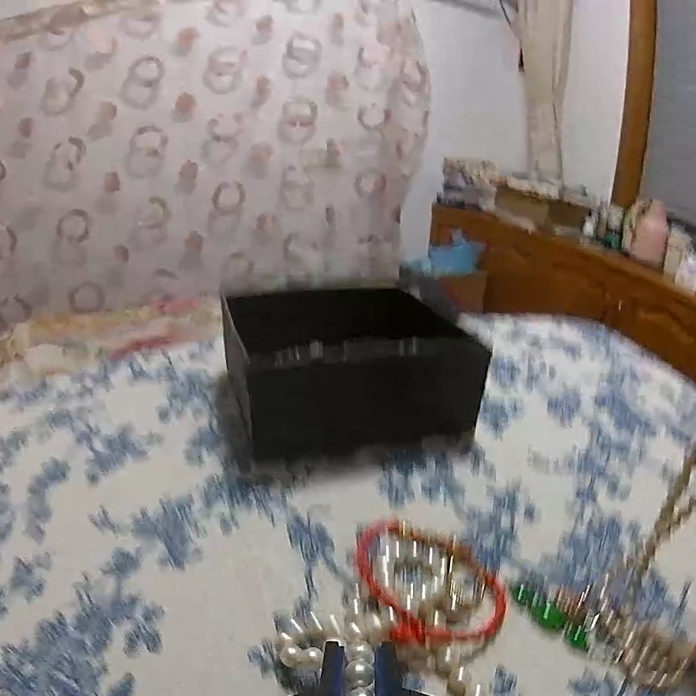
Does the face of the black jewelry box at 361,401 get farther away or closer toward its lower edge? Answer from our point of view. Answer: Farther away
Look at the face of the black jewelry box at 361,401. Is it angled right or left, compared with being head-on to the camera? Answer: Right
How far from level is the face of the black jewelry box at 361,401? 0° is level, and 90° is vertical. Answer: 89 deg
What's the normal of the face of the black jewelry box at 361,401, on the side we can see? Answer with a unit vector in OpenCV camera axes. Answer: (0.31, 0.39, -0.86)
